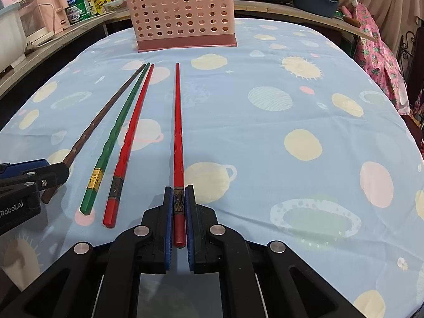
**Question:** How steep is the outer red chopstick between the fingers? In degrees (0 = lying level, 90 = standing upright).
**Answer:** 3 degrees.

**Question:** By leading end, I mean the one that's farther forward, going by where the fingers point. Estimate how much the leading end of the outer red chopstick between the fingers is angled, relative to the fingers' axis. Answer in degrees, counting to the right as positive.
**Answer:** -1

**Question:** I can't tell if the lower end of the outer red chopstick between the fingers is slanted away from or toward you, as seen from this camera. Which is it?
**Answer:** Toward.

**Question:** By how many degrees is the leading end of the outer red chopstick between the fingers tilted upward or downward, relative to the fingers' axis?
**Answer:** Up by 30 degrees.

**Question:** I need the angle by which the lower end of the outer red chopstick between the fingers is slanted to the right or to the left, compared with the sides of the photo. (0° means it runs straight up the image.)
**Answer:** Right by 1 degree.

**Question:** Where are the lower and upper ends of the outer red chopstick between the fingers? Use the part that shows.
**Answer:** [180, 248] and [177, 63]

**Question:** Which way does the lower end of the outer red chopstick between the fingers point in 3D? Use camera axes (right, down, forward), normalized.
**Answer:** [0.13, 0.76, -0.64]

